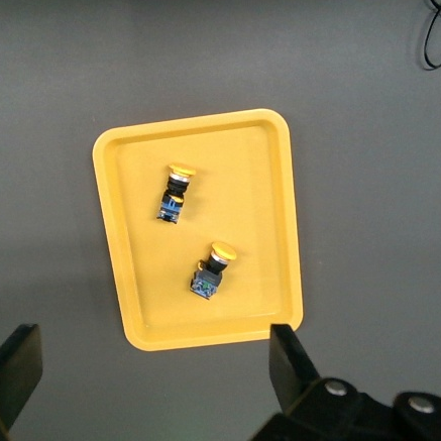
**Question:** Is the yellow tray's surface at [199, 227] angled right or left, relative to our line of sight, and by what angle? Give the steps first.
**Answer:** Normal (right, down, forward): [0.08, 0.26, -0.96]
Result: 2° right

